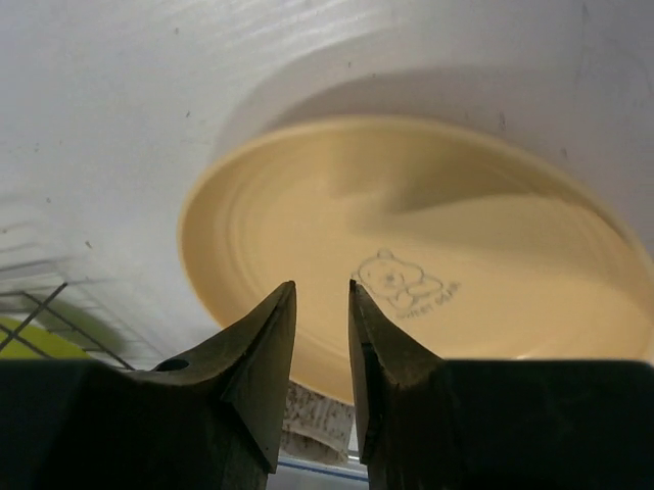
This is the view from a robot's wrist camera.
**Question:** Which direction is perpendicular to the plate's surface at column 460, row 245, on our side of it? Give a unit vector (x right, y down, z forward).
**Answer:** x=-0.29, y=0.70, z=-0.65

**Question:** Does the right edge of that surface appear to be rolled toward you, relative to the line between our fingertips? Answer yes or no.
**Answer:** Yes

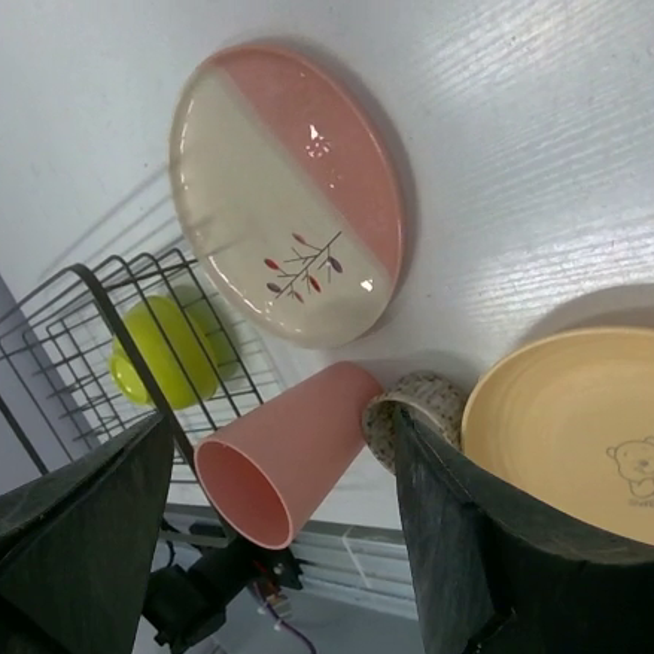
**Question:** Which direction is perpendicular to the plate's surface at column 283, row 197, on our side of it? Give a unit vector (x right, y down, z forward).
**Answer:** x=-0.60, y=0.43, z=-0.67

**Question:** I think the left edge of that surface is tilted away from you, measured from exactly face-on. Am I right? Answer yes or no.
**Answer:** Yes

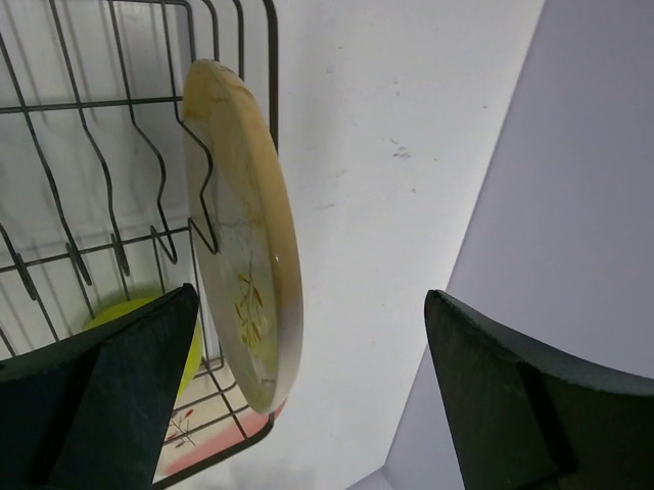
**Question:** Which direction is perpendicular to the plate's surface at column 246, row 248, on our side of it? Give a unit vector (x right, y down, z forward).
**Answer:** x=-0.88, y=0.17, z=-0.43

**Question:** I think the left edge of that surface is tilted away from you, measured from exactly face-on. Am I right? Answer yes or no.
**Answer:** Yes

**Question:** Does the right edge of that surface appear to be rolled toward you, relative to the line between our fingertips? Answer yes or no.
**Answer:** Yes

